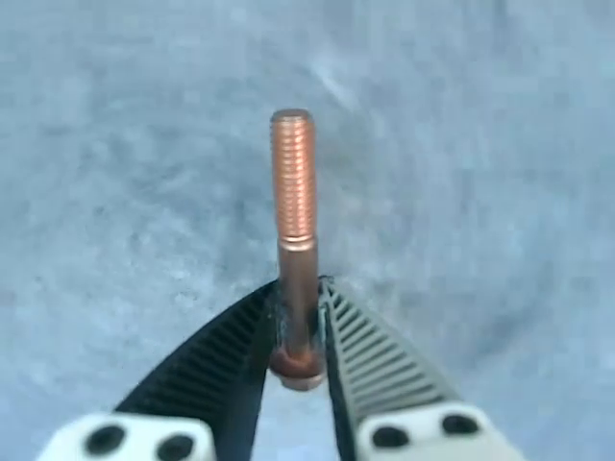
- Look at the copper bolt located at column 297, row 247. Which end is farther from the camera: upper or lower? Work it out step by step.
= Ends: lower column 299, row 389; upper column 294, row 109
Axis, upper to lower (right, down, forward): [0.00, 0.90, 0.44]
Result: Lower
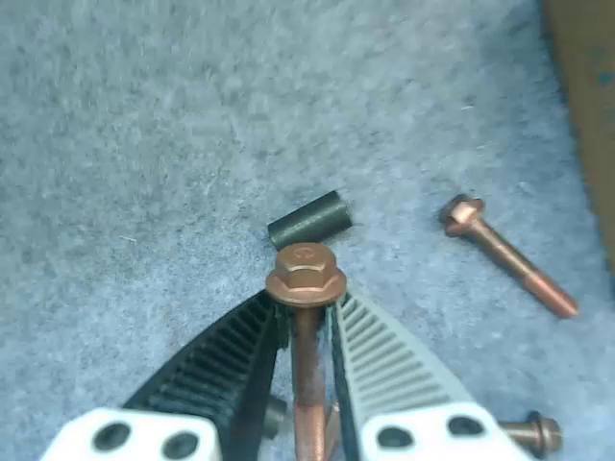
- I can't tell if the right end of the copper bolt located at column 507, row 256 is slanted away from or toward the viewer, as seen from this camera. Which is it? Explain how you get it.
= Ends: right column 575, row 315; left column 447, row 204
Axis, left to right (right, down, forward): [0.77, 0.62, 0.16]
Result: Away
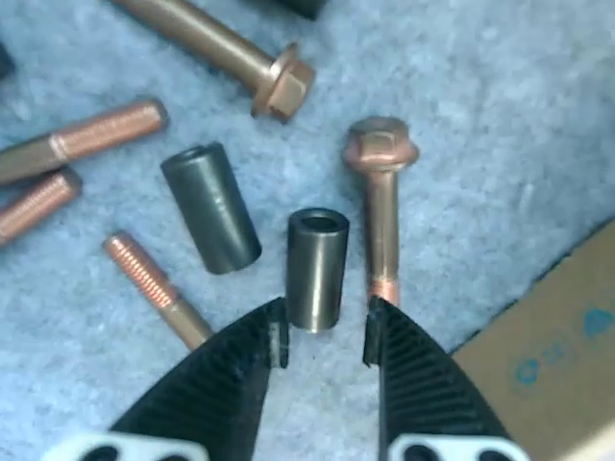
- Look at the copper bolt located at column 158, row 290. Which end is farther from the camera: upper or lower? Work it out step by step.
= Ends: lower column 202, row 343; upper column 112, row 234
Axis, upper to lower (right, down, forward): [0.52, 0.80, 0.30]
Result: Lower
